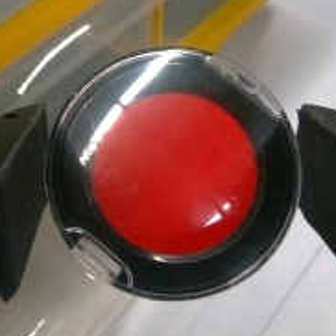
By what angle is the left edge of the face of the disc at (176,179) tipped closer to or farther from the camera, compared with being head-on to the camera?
Closer by 6°
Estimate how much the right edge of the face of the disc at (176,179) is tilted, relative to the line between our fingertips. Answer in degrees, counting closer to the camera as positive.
-1
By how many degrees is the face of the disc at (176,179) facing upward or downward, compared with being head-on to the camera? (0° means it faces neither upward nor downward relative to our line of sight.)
Up by 7°
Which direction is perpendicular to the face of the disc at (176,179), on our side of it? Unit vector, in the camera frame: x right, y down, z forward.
x=0.08, y=-0.16, z=-0.98
